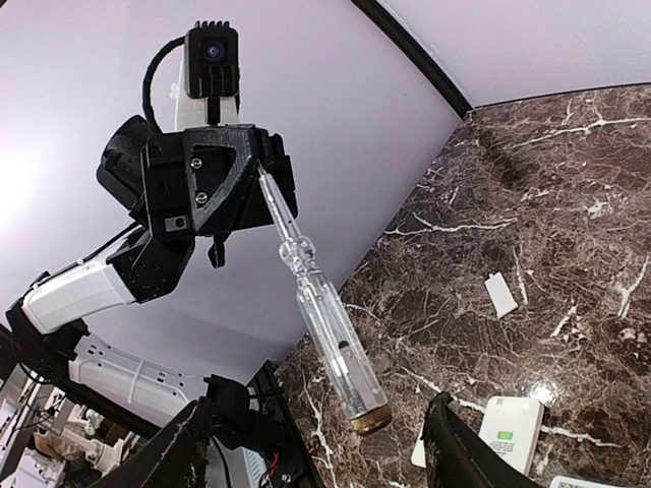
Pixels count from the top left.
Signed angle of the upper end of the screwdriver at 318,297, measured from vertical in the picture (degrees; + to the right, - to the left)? -24
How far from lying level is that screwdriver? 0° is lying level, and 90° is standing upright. 32°.
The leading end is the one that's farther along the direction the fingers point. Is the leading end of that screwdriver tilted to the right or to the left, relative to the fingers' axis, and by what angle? Left by 24°.
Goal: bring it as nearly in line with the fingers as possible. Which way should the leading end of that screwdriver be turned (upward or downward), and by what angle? Turn it down by 30°.
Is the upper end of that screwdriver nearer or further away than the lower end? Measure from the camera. Further away.
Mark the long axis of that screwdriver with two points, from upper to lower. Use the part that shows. 260,164 and 378,430
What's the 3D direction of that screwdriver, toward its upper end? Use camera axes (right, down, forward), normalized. [-0.38, -0.76, 0.52]
